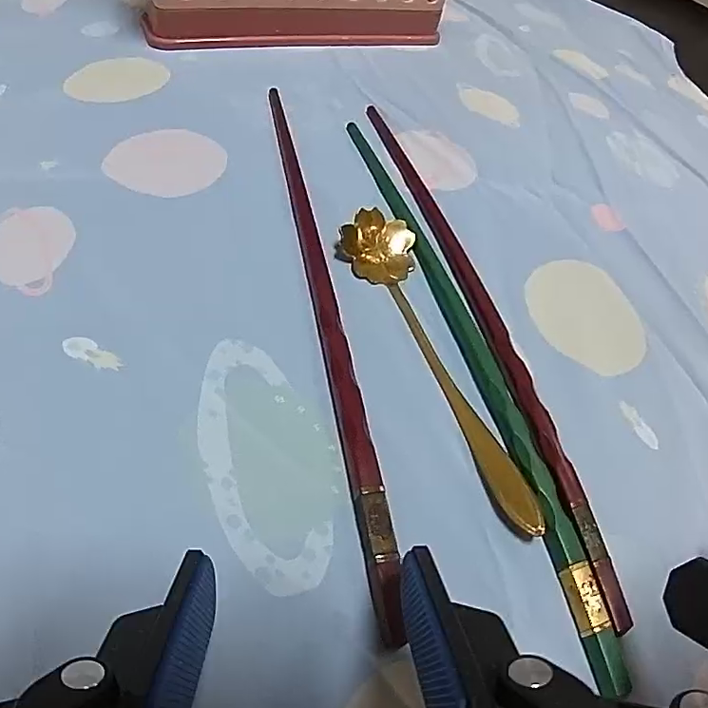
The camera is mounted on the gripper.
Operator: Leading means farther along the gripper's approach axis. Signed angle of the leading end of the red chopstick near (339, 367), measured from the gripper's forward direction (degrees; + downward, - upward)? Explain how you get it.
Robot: Ends: upper (272, 89); lower (399, 647)
Axis, lower to upper (right, down, forward): (-0.20, -0.80, 0.57)
Fingers: (-0.09, -0.17, 0.98)
Result: -44
